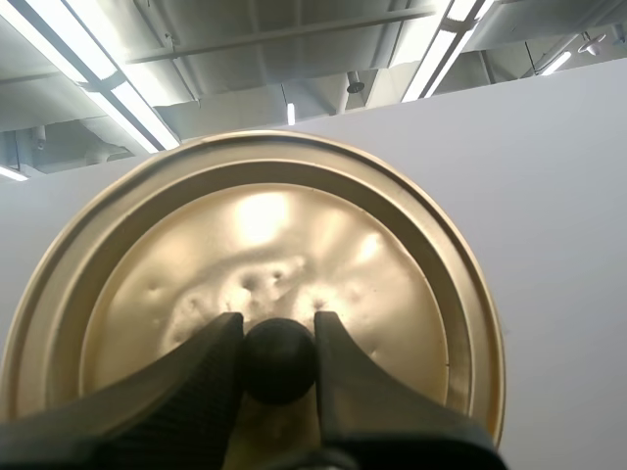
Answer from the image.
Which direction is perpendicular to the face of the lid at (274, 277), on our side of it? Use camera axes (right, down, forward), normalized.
(0.07, -0.23, -0.97)

